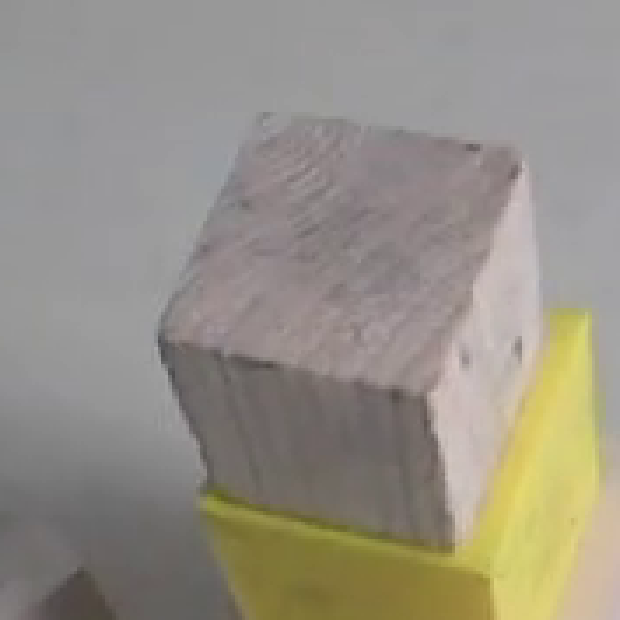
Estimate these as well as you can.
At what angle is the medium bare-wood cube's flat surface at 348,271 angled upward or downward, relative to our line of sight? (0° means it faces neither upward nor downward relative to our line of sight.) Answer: Upward by 40 degrees
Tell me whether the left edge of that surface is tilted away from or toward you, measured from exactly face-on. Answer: Away from me
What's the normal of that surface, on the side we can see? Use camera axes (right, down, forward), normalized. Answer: x=-0.15, y=-0.62, z=-0.77
